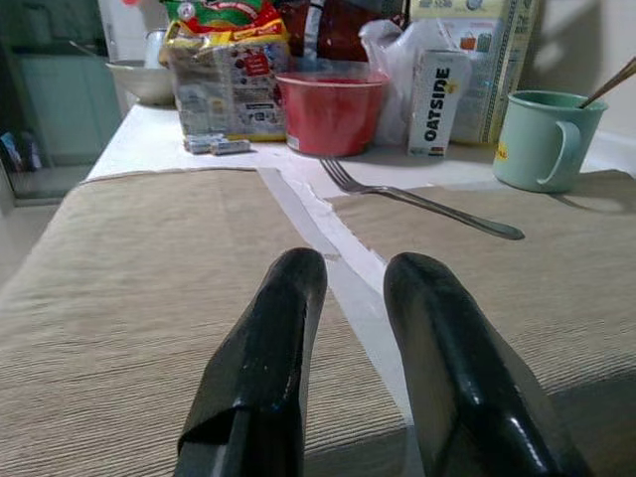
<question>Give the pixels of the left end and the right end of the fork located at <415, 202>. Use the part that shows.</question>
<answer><316, 172> and <524, 235></answer>
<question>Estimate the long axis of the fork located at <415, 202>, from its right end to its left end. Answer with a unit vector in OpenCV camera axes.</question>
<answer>(-0.75, -0.32, 0.58)</answer>
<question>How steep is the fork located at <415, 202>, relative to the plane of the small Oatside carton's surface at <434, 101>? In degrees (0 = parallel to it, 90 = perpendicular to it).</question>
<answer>35 deg</answer>
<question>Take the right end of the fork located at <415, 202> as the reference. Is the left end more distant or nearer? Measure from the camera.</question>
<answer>more distant</answer>
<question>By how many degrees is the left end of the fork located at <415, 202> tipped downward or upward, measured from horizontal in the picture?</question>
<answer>up by 17 deg</answer>
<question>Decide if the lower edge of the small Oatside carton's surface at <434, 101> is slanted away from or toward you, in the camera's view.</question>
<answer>away</answer>
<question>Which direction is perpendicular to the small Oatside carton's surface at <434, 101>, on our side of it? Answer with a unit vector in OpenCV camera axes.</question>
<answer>(-0.10, 0.57, -0.81)</answer>
